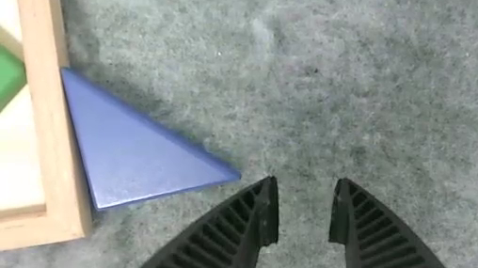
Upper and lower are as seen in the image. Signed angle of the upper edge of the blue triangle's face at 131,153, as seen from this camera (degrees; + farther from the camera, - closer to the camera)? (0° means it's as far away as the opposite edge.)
-4
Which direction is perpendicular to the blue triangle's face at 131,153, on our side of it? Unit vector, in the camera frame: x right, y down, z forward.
x=-0.05, y=0.03, z=-1.00
